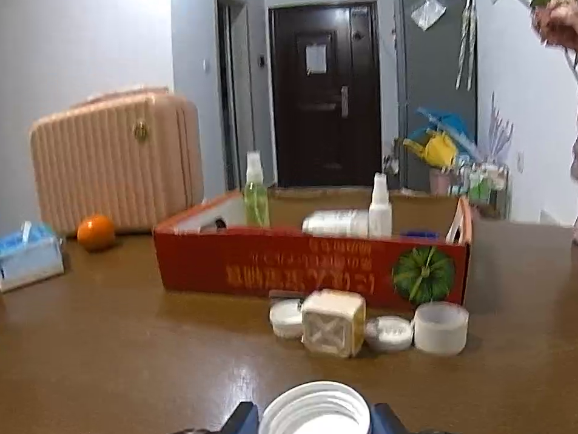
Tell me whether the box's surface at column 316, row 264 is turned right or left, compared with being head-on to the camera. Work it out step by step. Normal (right, down, forward): (-0.33, 0.27, -0.91)
Result: Left
